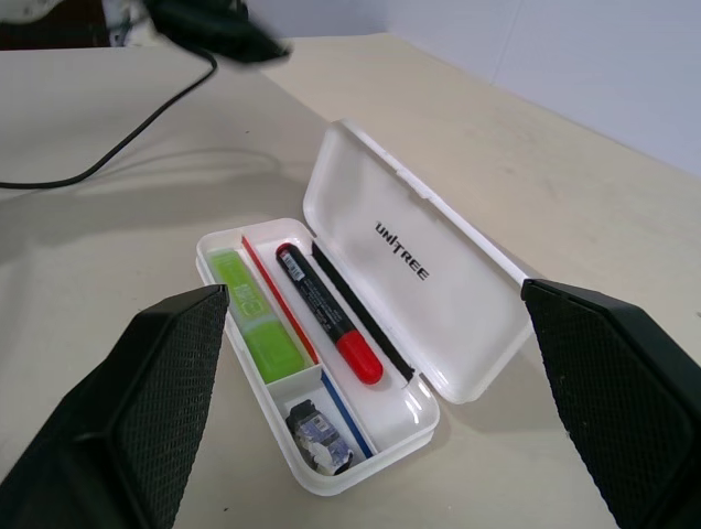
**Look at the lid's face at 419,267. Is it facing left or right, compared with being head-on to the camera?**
left

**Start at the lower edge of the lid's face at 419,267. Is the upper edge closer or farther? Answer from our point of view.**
closer

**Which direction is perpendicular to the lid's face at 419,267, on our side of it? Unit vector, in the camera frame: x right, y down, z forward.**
x=-0.82, y=0.11, z=-0.57

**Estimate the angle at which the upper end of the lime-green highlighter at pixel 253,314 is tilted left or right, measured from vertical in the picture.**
left by 28 deg

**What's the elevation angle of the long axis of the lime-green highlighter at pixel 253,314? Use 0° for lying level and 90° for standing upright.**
0 deg

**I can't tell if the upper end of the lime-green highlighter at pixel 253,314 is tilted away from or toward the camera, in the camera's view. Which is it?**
away from the camera

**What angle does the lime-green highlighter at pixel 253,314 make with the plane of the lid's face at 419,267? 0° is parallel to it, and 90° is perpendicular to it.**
1 deg

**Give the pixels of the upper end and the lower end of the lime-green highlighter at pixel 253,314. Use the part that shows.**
220,250 and 287,378

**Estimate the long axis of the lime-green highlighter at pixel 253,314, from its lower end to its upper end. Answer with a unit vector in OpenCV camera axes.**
x=-0.50, y=-0.62, z=0.61

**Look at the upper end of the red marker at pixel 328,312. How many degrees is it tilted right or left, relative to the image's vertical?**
left by 34 deg

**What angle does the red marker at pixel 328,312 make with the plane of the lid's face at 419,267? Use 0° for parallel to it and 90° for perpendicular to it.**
0 deg

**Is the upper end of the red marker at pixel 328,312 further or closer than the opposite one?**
further

